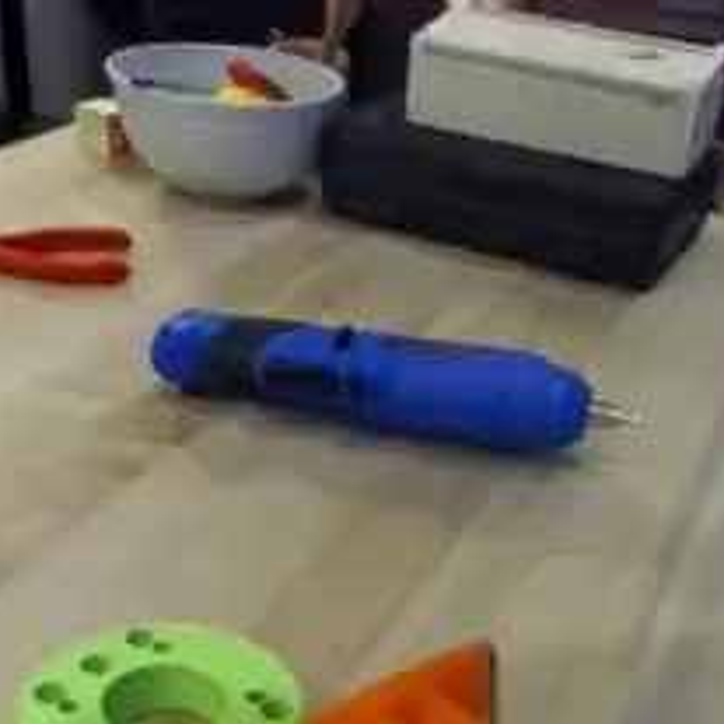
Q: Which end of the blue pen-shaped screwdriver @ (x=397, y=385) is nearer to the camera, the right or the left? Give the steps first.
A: Ends: left (x=152, y=344); right (x=633, y=423)
Axis, right to left (right, down, forward): [-0.96, -0.14, 0.25]
Result: Right
